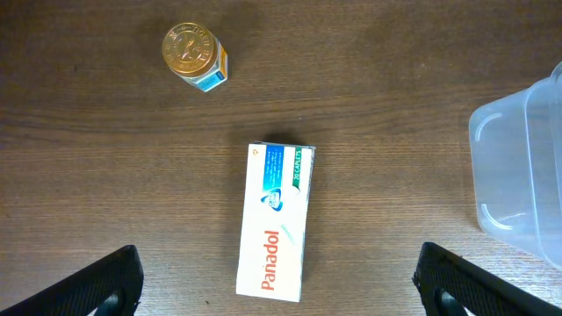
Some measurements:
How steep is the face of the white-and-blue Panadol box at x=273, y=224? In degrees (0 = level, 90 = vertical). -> 1°
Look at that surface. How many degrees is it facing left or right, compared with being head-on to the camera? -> 4° left
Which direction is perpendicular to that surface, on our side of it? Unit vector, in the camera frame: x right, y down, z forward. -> [-0.04, -0.03, -1.00]
